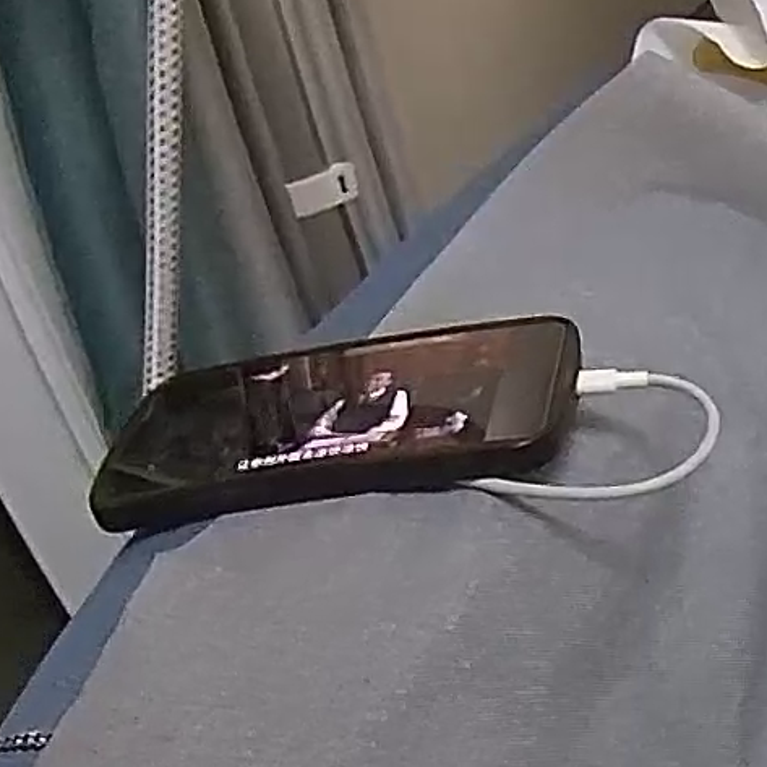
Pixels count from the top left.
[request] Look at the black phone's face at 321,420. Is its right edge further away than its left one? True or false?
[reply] False.
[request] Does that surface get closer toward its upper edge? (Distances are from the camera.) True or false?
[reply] False.
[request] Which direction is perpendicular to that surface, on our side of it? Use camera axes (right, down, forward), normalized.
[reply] [-0.24, -0.84, -0.49]
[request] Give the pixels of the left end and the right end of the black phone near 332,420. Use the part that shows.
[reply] 86,472 and 583,383
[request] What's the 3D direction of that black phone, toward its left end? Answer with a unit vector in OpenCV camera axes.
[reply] [-0.96, 0.12, 0.25]
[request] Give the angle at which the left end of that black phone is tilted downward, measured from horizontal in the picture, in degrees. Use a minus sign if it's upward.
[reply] 10
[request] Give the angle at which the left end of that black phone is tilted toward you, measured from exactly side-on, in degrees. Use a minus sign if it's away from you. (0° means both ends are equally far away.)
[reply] -18
